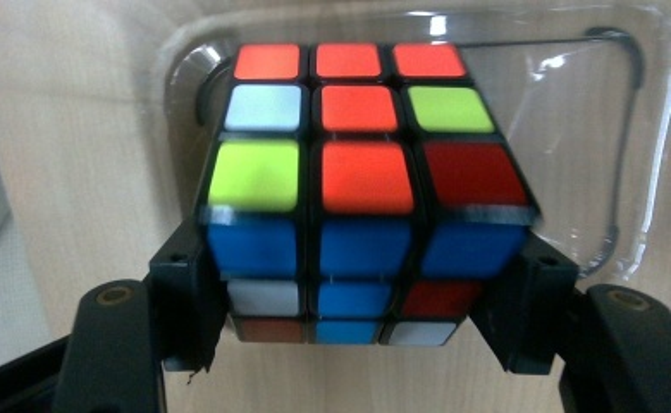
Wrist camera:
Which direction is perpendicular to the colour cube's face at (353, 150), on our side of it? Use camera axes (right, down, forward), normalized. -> x=0.05, y=-0.57, z=-0.82
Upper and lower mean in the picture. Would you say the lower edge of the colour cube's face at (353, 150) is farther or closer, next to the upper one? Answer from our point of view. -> Closer
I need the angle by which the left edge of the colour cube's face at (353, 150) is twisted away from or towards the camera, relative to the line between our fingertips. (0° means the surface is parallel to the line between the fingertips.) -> Away by 1 degree
